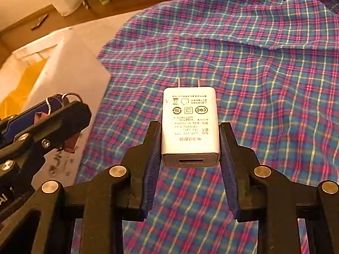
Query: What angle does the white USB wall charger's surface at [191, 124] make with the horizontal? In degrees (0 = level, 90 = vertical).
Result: 21°
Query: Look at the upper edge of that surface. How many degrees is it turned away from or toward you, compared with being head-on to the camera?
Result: 27° away
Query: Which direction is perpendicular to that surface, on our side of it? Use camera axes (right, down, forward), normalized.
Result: (-0.07, -0.44, -0.89)
